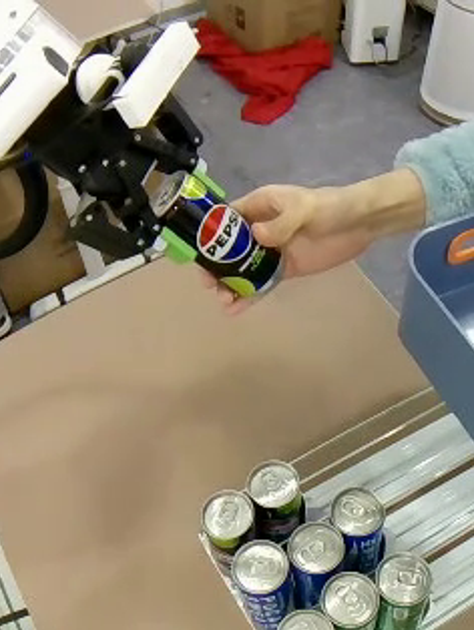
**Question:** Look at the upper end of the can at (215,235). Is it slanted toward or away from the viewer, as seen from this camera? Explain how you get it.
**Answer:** Ends: upper (163,182); lower (267,290)
Axis, lower to upper (right, down, forward): [-0.64, -0.61, -0.48]
Result: toward

